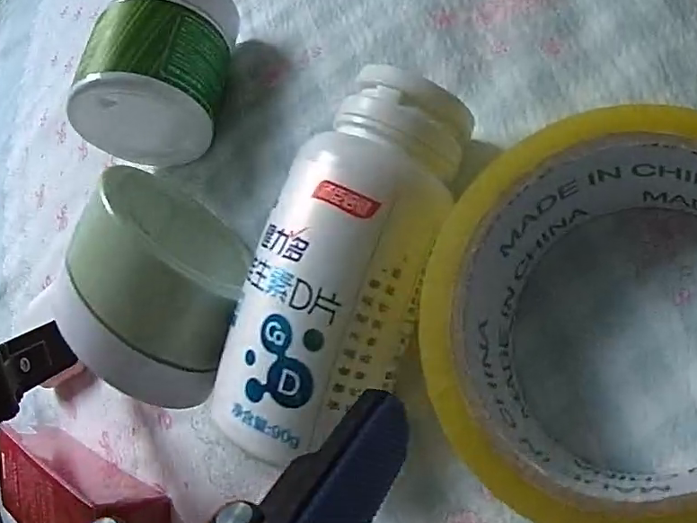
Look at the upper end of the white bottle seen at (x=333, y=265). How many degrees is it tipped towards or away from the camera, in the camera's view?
3° away from the camera
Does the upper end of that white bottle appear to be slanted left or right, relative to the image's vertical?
right
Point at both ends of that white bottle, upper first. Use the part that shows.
(x=427, y=80) and (x=264, y=459)
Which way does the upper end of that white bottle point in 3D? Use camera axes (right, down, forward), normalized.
x=0.42, y=-0.91, z=0.06
